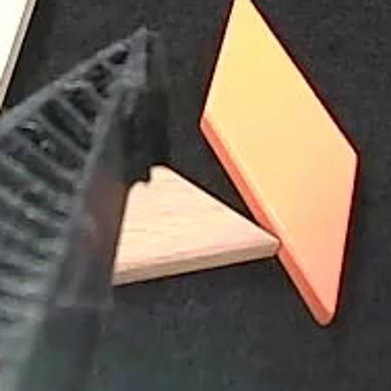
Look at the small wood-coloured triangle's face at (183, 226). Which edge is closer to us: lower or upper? Lower
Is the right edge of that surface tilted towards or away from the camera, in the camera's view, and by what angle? 3° away
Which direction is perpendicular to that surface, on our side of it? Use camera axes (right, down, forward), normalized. (0.06, -0.39, -0.92)
